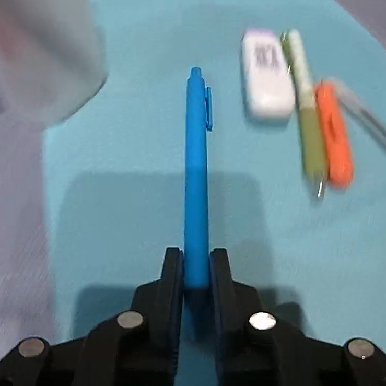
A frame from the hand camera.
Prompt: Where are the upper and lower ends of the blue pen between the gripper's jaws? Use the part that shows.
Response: (198, 67) and (195, 338)

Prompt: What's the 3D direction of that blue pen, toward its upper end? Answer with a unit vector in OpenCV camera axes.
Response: x=0.02, y=-0.86, z=0.51

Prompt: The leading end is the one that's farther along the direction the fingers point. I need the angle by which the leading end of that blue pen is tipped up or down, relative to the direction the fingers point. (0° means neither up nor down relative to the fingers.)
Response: up by 42 degrees

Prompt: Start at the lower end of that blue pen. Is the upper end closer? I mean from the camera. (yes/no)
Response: no

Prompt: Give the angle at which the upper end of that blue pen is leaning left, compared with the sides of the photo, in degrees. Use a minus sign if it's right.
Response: -1

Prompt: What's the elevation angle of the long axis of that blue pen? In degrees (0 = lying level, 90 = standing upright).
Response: 3 degrees

